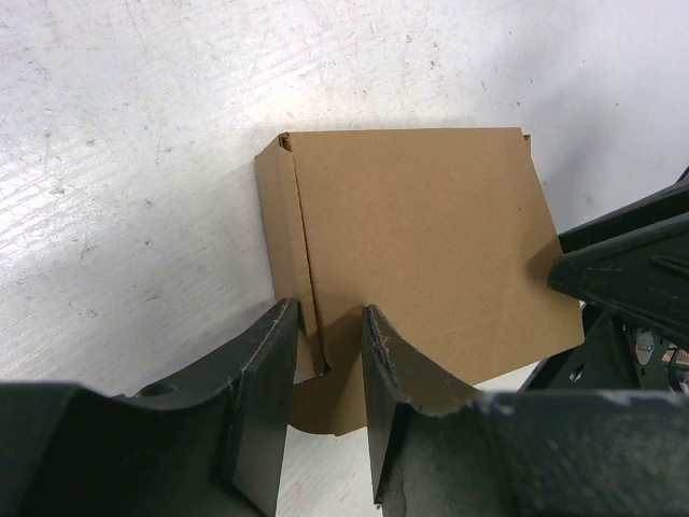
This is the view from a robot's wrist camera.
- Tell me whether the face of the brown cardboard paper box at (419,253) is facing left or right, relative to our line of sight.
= Right.
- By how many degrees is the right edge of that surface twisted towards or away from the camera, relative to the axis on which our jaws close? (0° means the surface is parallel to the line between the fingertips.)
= Away from the camera by 26°.
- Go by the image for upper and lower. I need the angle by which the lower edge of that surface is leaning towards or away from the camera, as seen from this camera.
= Towards the camera by 7°.
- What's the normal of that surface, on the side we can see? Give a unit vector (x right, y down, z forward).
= (0.43, -0.09, -0.90)
